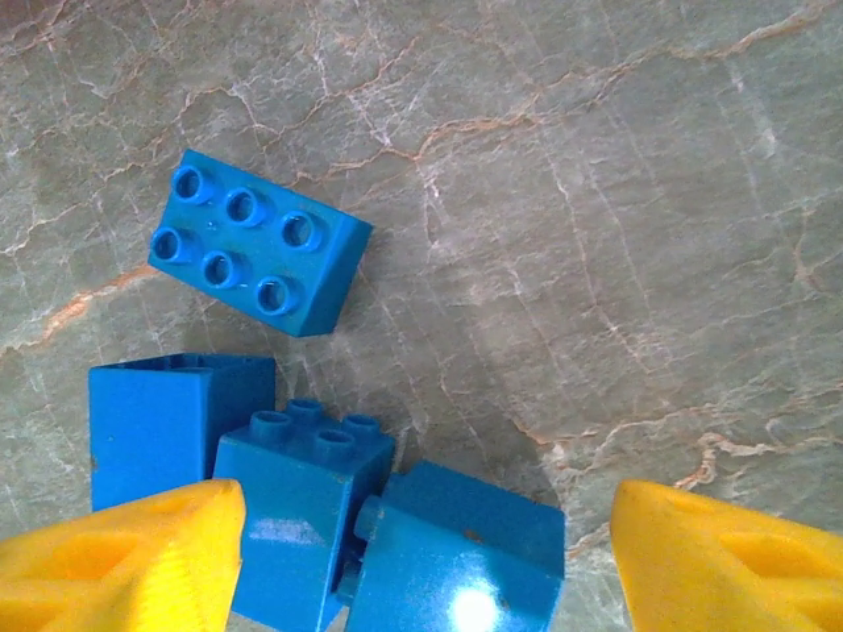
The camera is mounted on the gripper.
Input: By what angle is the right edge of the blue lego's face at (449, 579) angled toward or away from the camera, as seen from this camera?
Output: Toward by 15°
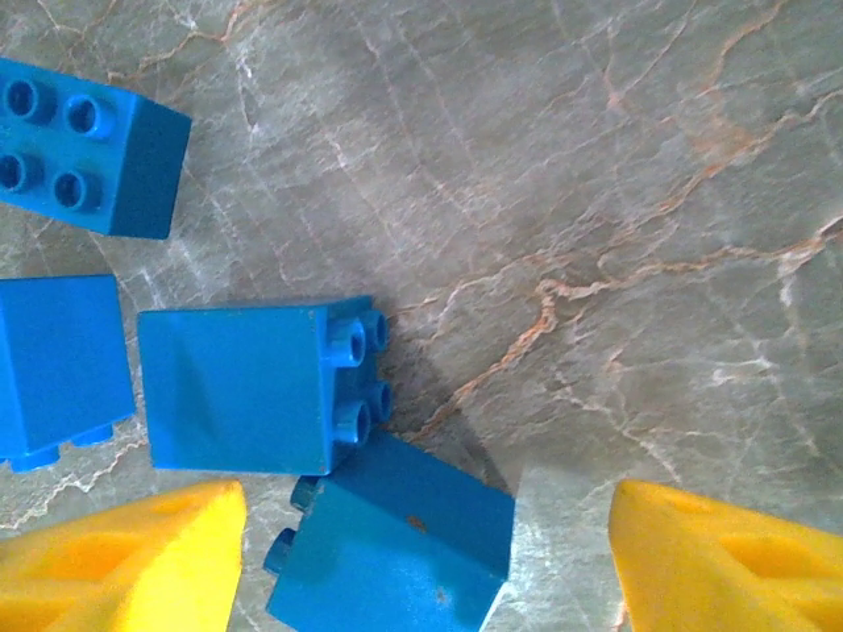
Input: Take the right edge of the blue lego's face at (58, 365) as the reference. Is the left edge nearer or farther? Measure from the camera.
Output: Nearer
